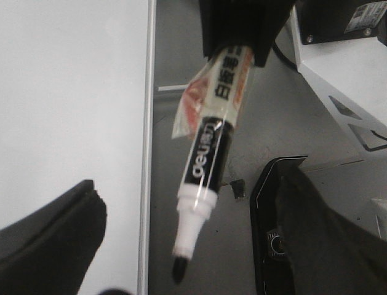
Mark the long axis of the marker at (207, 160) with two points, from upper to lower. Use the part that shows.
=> (236, 44) and (176, 282)
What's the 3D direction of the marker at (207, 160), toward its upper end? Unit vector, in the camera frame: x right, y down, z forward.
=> x=0.25, y=-0.91, z=0.34
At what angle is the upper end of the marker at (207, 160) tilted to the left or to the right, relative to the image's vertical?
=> To the right by 14 deg
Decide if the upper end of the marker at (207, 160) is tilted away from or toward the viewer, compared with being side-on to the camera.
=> Away from the viewer
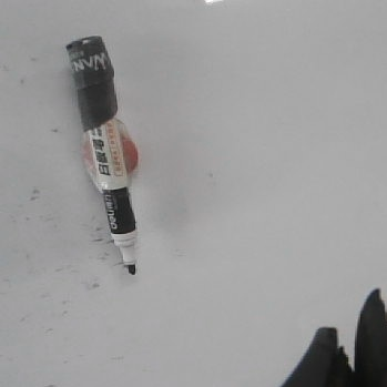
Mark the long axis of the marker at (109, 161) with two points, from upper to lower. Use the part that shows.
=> (84, 37) and (131, 274)
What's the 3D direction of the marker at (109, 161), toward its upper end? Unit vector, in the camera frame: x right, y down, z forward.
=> x=-0.11, y=-0.94, z=-0.32
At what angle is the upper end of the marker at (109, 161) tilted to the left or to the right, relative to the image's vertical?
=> To the left by 11 deg
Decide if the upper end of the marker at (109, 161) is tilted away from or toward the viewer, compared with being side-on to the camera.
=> Toward the viewer
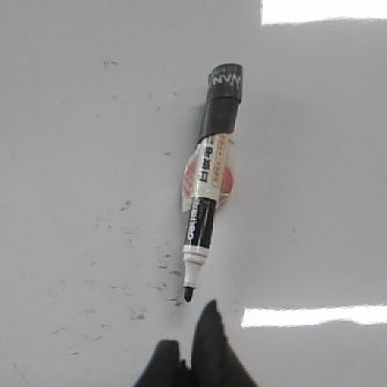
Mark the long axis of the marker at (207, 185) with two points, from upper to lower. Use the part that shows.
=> (230, 63) and (186, 301)
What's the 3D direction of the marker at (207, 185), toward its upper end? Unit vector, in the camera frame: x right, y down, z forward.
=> x=0.18, y=-0.95, z=0.24
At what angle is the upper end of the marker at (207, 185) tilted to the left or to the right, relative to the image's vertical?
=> To the right by 10 deg
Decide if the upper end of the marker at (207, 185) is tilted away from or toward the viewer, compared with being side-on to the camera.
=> Away from the viewer
